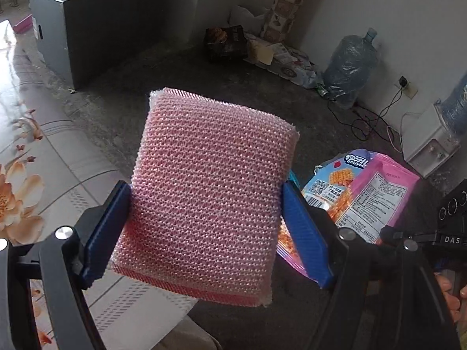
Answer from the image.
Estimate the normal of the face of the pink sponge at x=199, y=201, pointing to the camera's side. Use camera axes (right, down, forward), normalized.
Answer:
(0.07, -0.11, -0.99)
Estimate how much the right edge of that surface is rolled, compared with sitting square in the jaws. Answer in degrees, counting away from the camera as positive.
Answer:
-4
